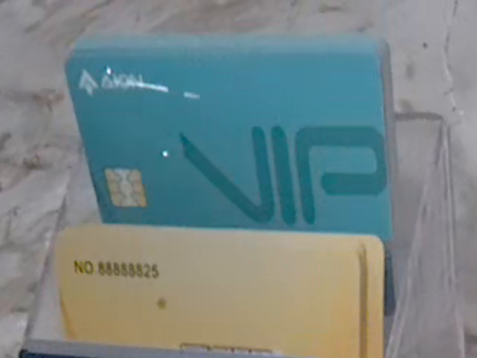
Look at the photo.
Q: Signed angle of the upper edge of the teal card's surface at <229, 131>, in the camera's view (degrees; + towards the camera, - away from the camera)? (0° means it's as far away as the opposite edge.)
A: 1
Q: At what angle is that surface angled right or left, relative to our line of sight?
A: Left by 27 deg
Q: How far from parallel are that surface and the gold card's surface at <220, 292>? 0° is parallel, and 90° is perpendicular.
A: 13 deg
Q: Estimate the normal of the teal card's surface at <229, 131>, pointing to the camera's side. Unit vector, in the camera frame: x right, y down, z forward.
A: x=-0.45, y=0.04, z=-0.89
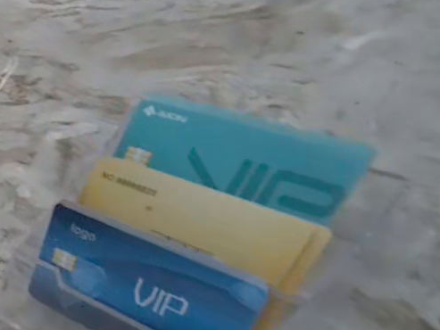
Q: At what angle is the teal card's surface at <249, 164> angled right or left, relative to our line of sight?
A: Left by 12 deg
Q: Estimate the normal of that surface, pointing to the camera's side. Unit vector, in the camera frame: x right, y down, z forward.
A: x=-0.22, y=-0.11, z=-0.97
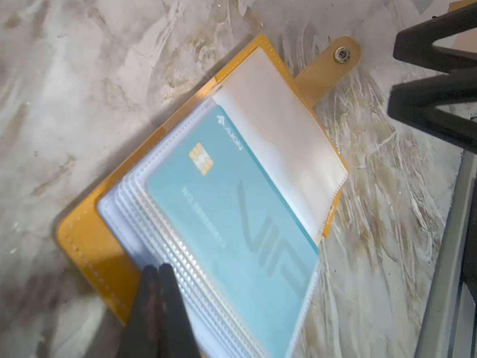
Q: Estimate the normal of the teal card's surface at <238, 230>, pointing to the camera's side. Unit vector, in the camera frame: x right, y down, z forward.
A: x=0.72, y=-0.16, z=-0.67
